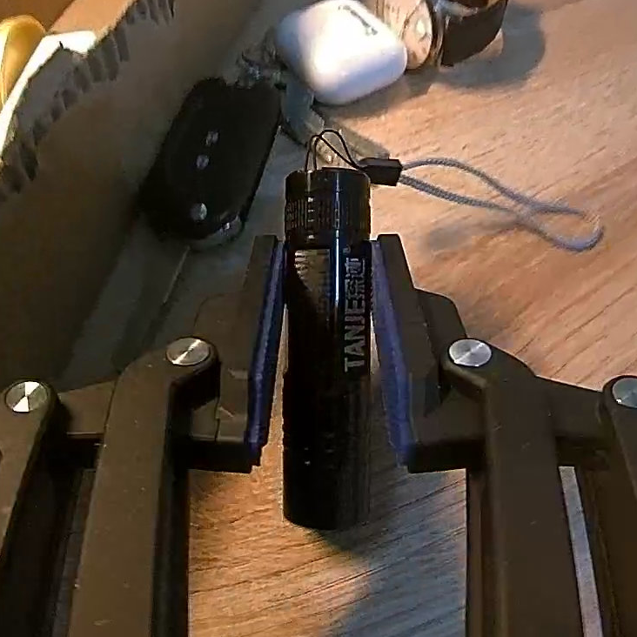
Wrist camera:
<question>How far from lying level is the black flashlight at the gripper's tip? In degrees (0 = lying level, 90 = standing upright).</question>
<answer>26 deg</answer>
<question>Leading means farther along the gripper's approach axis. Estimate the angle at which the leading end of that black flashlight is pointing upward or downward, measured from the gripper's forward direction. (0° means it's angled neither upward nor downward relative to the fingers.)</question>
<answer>upward by 55 deg</answer>
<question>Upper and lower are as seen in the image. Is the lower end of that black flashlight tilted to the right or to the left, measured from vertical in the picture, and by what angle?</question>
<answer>0 deg</answer>
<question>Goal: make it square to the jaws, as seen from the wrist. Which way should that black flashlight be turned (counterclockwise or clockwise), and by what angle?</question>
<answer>0 deg</answer>
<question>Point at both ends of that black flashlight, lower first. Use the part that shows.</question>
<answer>x=326, y=531 and x=326, y=167</answer>
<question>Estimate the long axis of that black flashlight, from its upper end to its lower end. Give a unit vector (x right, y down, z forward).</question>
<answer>[0.00, 1.00, 0.04]</answer>
